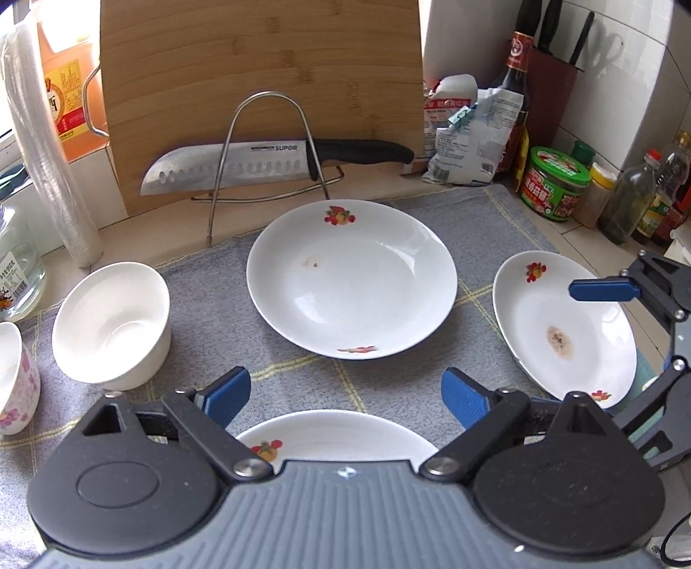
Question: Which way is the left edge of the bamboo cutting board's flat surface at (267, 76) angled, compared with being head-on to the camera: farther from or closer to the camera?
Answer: closer

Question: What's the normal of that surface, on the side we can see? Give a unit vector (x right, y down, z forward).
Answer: (0.42, 0.46, -0.79)

